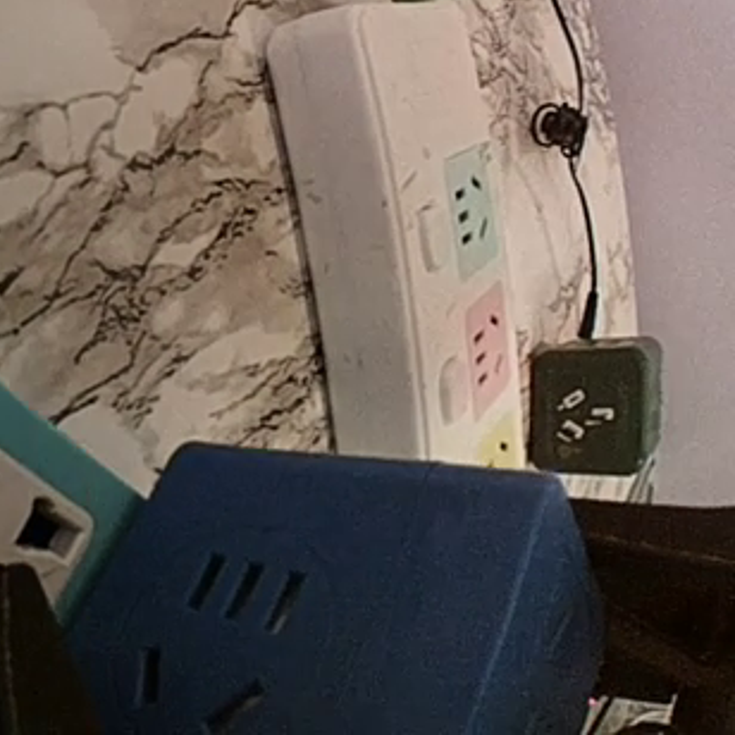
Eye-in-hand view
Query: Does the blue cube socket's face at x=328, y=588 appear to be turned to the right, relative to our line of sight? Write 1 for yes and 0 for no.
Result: 0
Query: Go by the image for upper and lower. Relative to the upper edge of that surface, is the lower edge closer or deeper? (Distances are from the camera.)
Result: closer
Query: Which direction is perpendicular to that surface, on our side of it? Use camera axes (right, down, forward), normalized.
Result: (-0.40, -0.57, -0.72)
